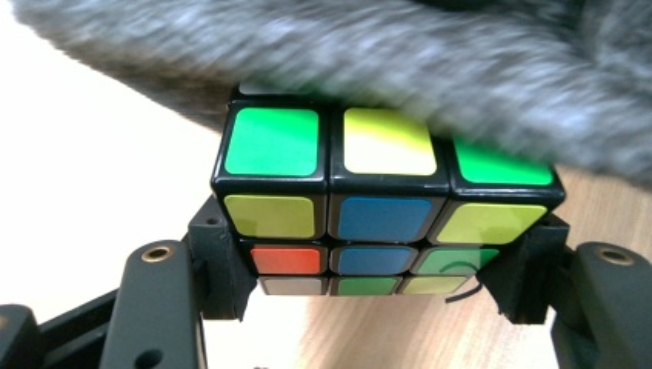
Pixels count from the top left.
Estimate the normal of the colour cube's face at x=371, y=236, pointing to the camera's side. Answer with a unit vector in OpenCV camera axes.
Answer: x=-0.01, y=0.80, z=-0.60
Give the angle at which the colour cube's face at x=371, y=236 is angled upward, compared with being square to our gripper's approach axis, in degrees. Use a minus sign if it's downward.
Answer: -35
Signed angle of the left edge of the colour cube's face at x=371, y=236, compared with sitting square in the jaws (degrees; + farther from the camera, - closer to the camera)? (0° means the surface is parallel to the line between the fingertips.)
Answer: 0
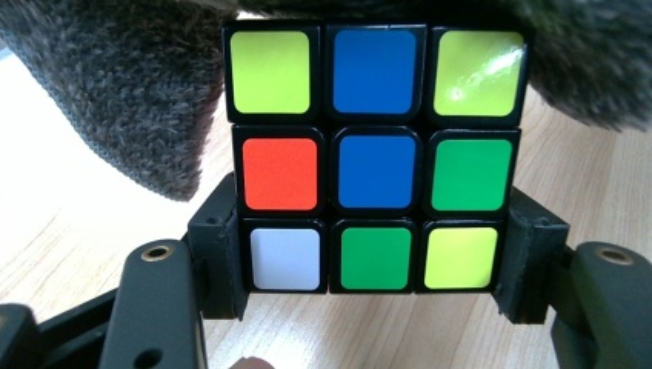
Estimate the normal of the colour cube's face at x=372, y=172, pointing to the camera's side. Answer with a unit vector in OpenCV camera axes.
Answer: x=-0.03, y=0.33, z=-0.95
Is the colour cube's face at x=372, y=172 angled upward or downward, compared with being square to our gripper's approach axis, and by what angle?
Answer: 0 deg.
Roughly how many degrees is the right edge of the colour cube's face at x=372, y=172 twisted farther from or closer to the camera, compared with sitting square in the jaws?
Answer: Closer to the camera by 2 deg.
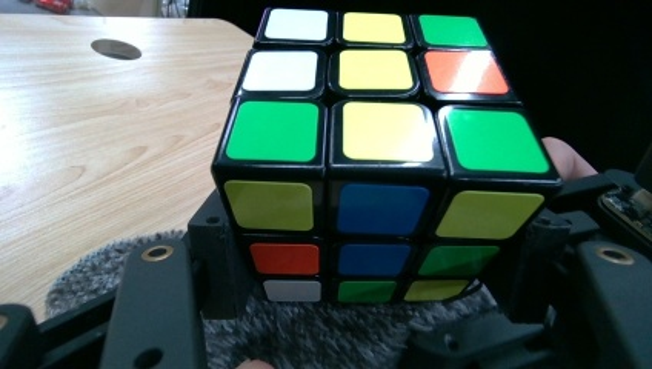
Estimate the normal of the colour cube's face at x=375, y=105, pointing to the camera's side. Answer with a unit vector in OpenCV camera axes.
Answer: x=0.04, y=-0.54, z=-0.84
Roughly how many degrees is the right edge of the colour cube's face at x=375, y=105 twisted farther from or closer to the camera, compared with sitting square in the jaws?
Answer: Farther from the camera by 2 deg.
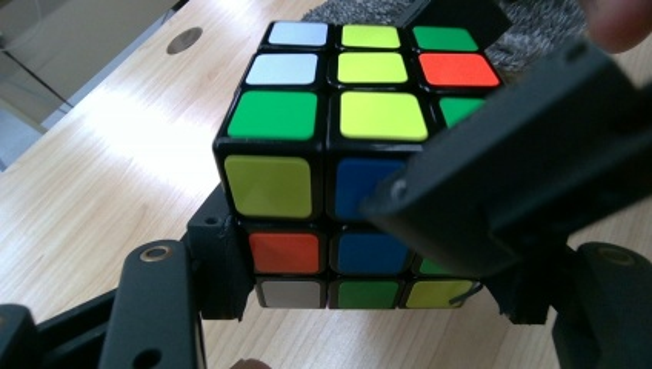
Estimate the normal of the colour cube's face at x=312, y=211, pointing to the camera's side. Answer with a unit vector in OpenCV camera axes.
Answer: x=-0.08, y=0.70, z=-0.71
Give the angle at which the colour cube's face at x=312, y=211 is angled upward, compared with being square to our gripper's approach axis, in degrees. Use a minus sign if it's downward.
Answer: -26
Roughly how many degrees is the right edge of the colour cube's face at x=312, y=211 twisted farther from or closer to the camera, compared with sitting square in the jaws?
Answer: Closer to the camera by 4 deg.
